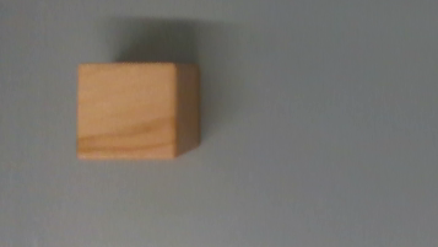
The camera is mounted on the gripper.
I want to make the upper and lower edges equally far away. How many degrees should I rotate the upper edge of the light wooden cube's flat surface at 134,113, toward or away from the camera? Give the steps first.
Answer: Normal (right, down, forward): (-0.21, 0.06, -0.98)
Result: Turn it 3° away from the camera
